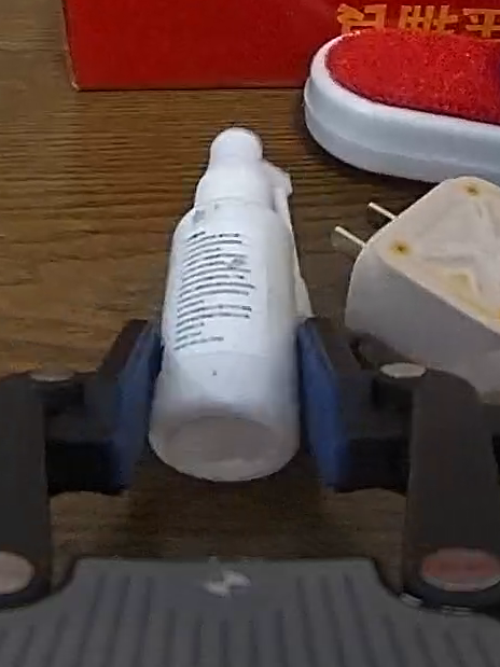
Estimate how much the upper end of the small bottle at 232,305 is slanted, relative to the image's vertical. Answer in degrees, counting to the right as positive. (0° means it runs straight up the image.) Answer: 5
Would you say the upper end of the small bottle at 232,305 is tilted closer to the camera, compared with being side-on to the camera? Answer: no
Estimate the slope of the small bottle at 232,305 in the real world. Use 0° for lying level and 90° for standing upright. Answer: 2 deg
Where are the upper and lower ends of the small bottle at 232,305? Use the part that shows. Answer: 249,129 and 216,480
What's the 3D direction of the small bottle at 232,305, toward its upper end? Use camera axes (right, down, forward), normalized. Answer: [0.05, -0.73, 0.68]
